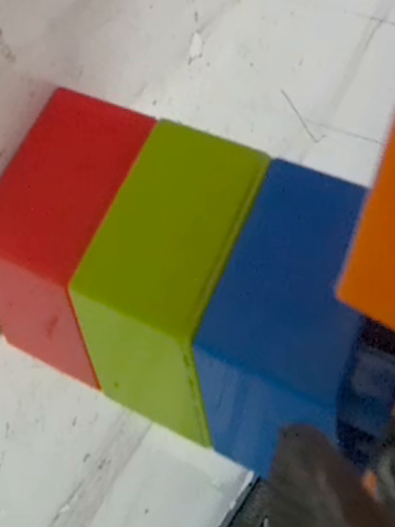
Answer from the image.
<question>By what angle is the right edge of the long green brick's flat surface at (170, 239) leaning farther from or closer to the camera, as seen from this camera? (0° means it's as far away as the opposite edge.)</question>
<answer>3° closer to the camera</answer>
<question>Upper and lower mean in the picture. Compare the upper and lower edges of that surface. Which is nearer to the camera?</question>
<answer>The lower edge</answer>
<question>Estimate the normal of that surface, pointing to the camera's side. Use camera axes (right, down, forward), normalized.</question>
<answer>(-0.02, -0.47, -0.88)</answer>
